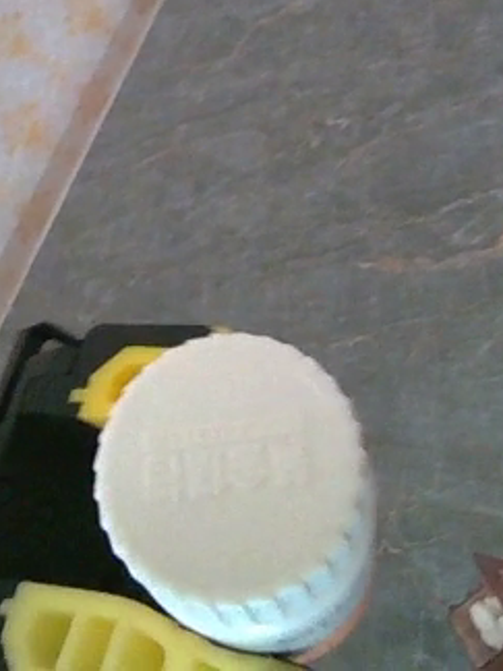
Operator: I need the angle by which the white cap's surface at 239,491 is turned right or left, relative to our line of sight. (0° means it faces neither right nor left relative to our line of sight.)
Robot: 7 degrees left.
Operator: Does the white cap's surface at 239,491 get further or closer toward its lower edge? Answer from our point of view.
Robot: Closer.
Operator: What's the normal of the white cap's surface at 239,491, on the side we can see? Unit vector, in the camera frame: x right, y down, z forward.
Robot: [-0.10, -0.38, -0.92]
